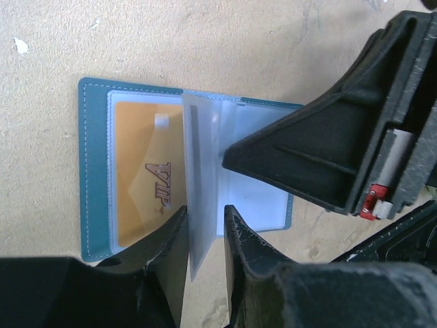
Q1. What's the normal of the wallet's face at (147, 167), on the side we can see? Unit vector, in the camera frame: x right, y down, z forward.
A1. x=0.43, y=0.18, z=-0.89

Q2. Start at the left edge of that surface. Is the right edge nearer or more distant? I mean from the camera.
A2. more distant

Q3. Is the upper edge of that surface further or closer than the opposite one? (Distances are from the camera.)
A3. closer

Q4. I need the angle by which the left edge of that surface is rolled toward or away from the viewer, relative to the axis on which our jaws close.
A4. 25° toward

